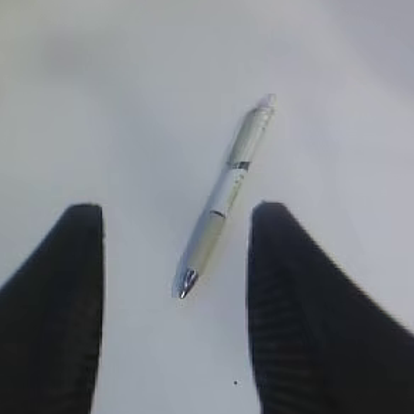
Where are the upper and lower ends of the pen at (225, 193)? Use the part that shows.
(268, 93) and (180, 298)
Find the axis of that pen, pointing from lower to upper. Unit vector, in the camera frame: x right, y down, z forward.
(0.39, -0.86, 0.32)
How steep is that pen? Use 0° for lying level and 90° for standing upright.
0 deg
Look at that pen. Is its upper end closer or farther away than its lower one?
Farther away
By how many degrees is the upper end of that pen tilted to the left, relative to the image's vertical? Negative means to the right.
-23
